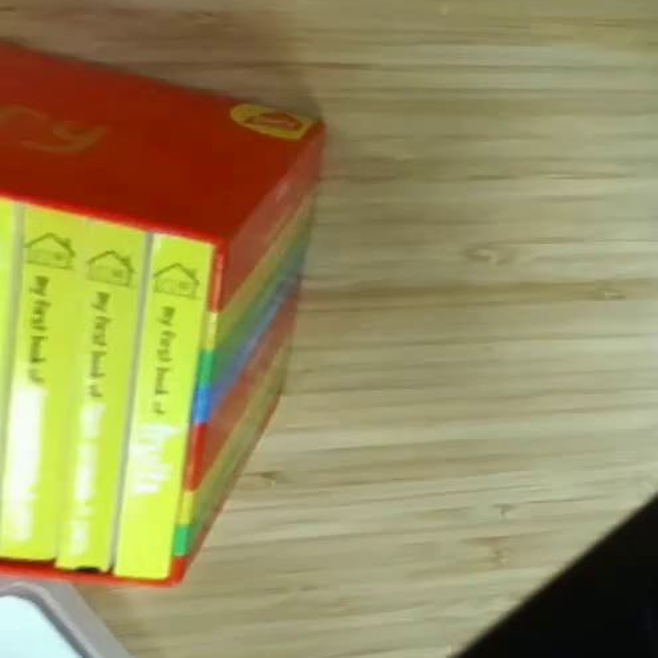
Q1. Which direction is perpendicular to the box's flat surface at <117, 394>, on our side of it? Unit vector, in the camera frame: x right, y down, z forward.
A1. (-0.25, 0.49, -0.83)

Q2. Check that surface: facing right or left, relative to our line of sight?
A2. Left.

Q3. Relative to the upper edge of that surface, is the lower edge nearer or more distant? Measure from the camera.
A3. More distant.

